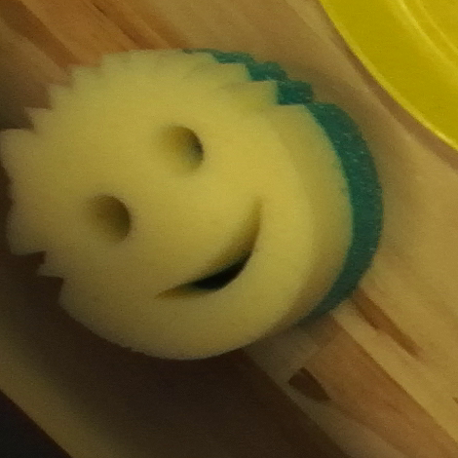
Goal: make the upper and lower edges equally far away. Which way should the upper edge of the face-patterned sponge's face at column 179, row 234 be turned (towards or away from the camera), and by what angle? turn it 11 deg away from the camera
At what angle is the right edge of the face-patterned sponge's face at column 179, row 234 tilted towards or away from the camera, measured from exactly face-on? 39 deg towards
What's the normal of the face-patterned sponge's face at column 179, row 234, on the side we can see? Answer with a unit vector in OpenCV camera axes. (-0.59, 0.14, -0.79)
